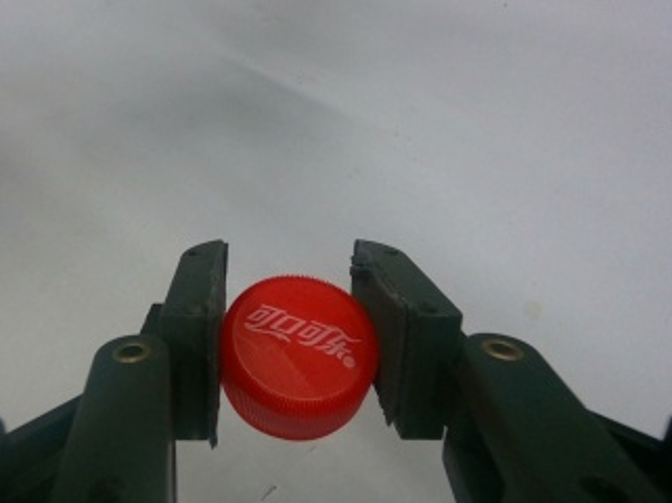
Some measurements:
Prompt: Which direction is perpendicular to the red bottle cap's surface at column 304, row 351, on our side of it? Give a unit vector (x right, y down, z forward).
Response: x=0.23, y=-0.58, z=-0.78

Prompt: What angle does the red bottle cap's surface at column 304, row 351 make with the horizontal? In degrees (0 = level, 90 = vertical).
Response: 13°

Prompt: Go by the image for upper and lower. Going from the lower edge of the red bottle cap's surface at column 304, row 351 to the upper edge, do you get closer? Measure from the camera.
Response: no

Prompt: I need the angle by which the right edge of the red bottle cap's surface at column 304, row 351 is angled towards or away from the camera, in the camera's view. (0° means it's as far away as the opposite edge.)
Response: 11° away from the camera

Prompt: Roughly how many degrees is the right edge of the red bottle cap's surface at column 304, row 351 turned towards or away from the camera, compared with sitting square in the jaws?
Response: 4° away from the camera

